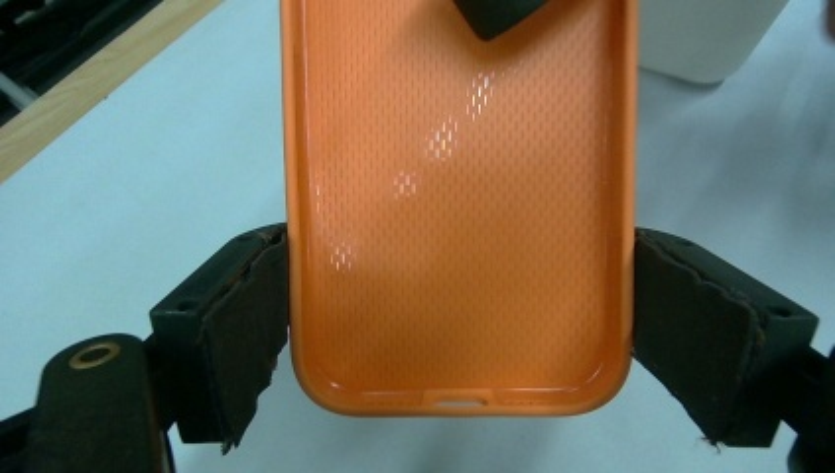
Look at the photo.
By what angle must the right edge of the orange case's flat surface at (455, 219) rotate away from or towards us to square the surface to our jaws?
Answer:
Turn it 3° away from us
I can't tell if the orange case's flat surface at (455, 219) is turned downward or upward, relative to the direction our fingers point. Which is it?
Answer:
Upward
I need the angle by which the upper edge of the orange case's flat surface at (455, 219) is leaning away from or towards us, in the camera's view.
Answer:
3° away from us
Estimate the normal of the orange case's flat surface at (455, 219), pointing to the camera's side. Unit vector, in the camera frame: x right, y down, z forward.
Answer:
(-0.05, -0.02, -1.00)
